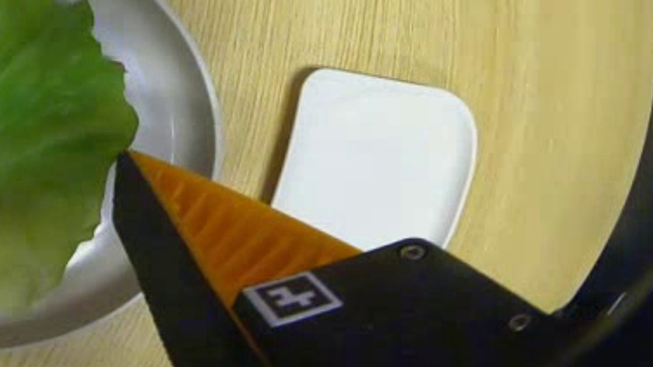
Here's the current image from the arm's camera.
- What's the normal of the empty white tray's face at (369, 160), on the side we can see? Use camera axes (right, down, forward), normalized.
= (0.54, 0.13, -0.83)
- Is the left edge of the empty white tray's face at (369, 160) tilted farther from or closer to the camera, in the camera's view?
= Closer.
